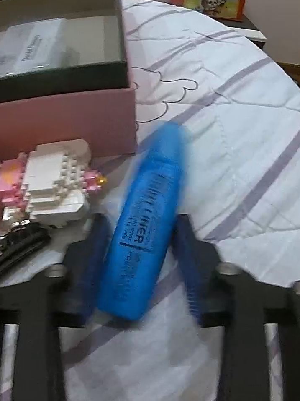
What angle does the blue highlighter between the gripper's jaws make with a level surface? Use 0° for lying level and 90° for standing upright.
4 degrees
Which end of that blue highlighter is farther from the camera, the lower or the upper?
the upper end
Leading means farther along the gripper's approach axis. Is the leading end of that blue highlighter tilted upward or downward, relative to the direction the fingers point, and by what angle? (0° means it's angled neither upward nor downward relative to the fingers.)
42 degrees upward
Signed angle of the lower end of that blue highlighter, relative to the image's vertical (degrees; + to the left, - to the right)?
17
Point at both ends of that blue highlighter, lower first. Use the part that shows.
[116, 316] and [174, 123]
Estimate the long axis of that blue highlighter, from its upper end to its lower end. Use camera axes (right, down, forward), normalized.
[-0.26, 0.88, -0.40]
